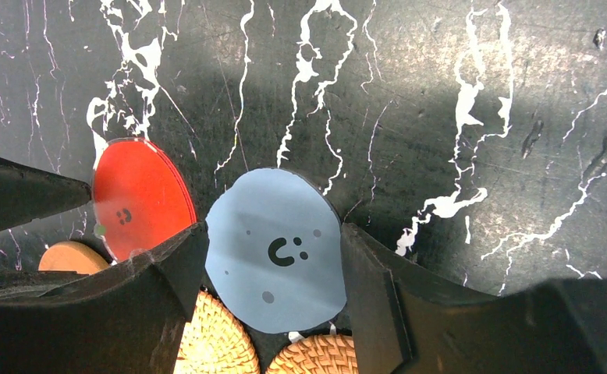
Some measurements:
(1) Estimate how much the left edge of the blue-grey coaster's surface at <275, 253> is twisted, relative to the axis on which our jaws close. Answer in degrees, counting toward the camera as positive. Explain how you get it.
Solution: Normal (right, down, forward): (-0.36, 0.20, -0.91)
Line between the fingertips: (1.00, -0.01, 0.06)
Result: -24
